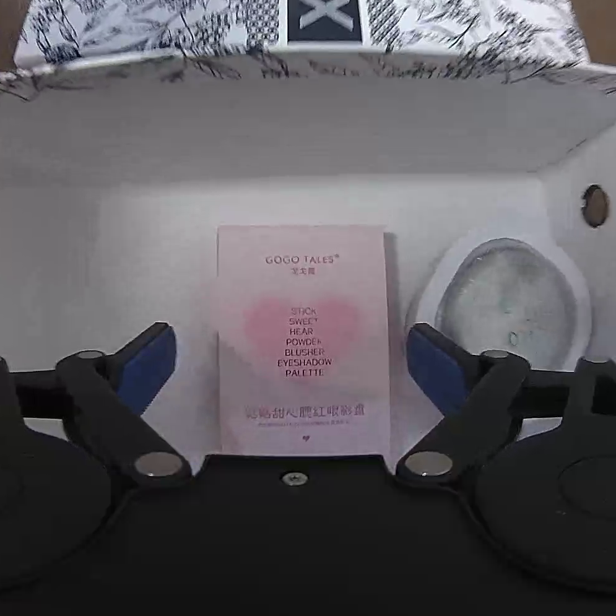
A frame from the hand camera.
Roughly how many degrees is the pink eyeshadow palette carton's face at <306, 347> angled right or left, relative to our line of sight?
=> Right by 7 degrees
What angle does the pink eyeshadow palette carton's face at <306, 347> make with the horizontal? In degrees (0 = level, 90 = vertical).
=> 1 degree
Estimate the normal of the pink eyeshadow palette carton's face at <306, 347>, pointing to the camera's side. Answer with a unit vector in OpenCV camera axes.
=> (0.12, 0.03, -0.99)
